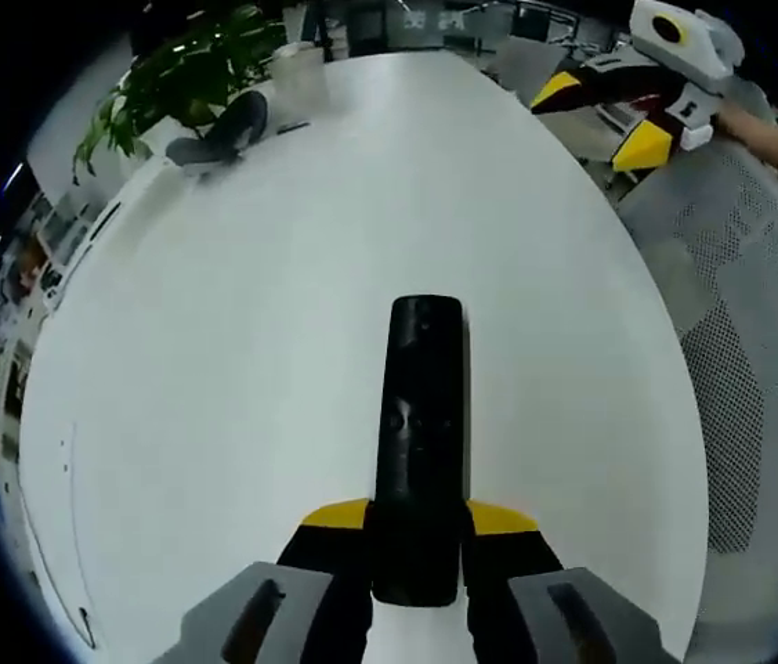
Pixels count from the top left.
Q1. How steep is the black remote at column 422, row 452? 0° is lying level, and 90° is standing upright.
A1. 1 deg

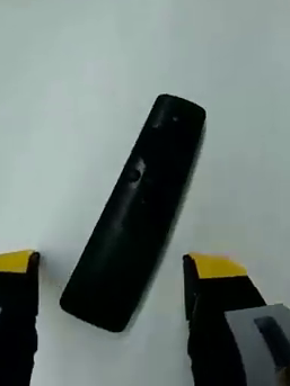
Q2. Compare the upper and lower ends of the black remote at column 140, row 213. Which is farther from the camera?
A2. the upper end

